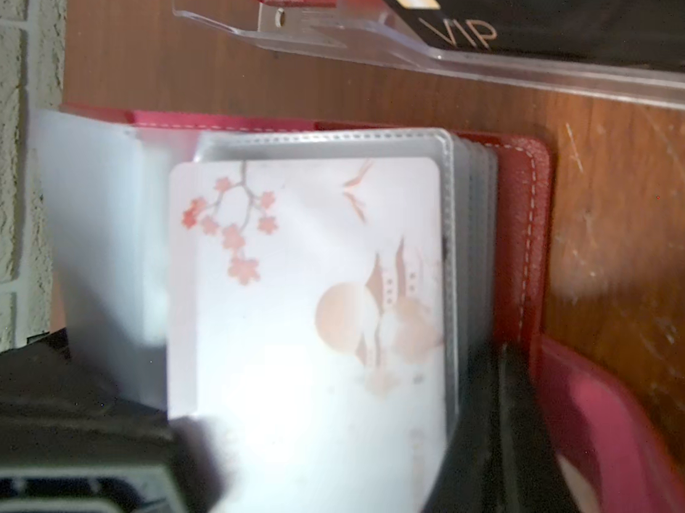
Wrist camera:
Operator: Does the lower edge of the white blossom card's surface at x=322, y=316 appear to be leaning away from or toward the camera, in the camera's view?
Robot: Away.
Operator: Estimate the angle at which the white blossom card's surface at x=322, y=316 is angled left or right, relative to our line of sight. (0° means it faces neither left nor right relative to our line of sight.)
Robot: 30 deg left.
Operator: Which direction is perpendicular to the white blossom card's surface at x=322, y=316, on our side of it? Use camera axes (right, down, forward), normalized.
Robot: [-0.44, 0.27, -0.86]
